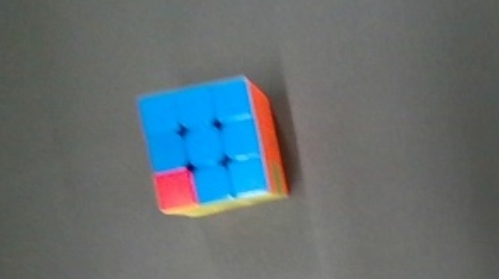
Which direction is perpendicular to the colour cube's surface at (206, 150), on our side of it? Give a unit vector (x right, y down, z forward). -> [-0.19, -0.14, -0.97]
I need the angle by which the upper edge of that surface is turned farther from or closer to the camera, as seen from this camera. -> Farther from the camera by 7°.
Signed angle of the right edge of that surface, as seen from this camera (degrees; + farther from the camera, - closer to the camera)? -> -15
